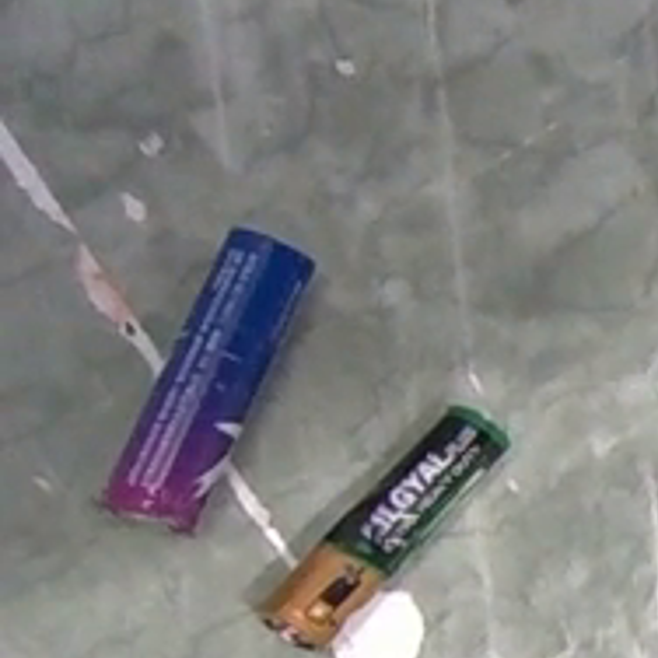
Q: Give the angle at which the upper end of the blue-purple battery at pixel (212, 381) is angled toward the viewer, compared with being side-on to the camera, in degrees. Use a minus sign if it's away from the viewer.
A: -13
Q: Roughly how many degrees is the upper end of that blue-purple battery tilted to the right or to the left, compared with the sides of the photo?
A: Right by 26 deg.
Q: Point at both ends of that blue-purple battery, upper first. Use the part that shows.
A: (278, 243) and (143, 522)
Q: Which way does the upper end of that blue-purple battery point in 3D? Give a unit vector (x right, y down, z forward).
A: x=0.38, y=-0.88, z=0.27
